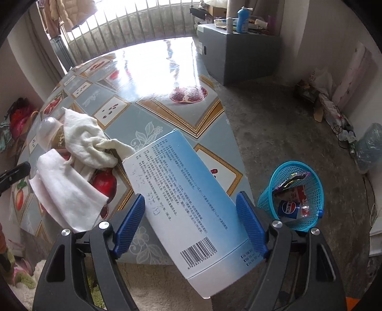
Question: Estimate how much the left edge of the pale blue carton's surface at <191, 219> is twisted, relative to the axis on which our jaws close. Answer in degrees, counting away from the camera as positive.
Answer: 3

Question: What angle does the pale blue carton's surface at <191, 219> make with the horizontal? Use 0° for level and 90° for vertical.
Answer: 3°

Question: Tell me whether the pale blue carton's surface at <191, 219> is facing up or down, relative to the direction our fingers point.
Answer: Up

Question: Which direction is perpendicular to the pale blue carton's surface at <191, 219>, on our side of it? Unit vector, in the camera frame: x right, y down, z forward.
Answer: [-0.04, -0.50, -0.87]

